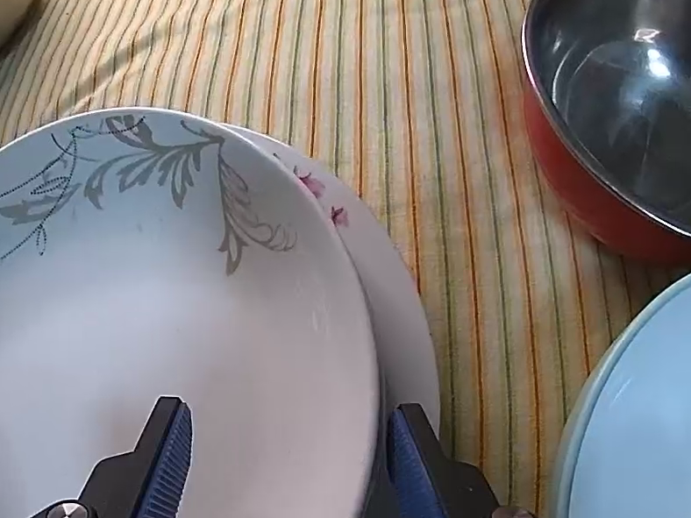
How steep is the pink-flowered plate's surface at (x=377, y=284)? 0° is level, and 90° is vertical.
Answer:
7°.
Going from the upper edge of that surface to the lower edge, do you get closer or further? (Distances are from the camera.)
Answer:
Closer.
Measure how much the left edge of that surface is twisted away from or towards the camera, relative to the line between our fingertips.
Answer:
Away by 8°.
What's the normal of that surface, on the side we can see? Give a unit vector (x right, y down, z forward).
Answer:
(-0.03, -0.42, -0.91)
